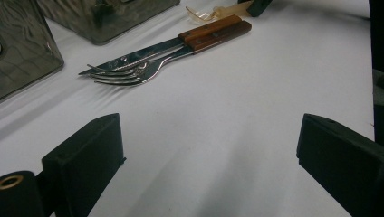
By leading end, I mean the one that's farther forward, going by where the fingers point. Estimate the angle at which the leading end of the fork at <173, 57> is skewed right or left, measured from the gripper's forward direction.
right by 54°

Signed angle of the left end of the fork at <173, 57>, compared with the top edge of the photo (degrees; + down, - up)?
24

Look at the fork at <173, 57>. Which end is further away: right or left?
right

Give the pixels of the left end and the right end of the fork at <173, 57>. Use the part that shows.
<97, 91> and <250, 22>

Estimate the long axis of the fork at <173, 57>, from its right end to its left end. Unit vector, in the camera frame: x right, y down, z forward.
[-0.76, 0.48, -0.43]

